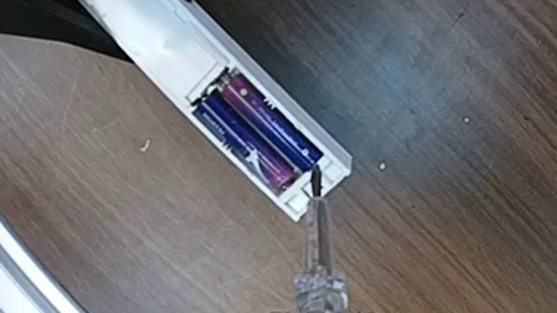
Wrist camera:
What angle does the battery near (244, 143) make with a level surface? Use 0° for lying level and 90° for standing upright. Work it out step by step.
Ends: left (201, 101); right (288, 184)
Axis, right to left (right, down, forward): [-0.73, -0.68, -0.11]
Up: [-0.05, 0.13, -0.99]
Result: 3 degrees
